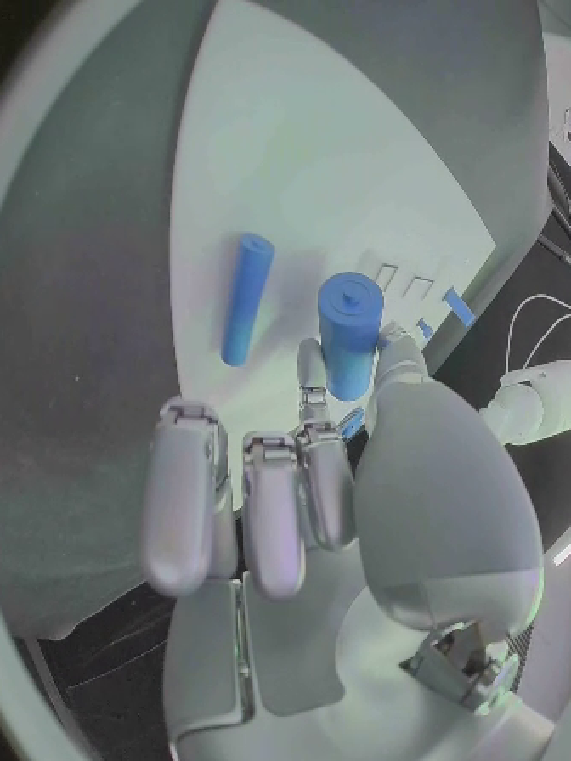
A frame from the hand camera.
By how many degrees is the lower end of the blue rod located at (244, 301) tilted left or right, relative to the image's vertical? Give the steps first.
Ends: lower (231, 366); upper (260, 237)
Result: Left by 12 degrees.
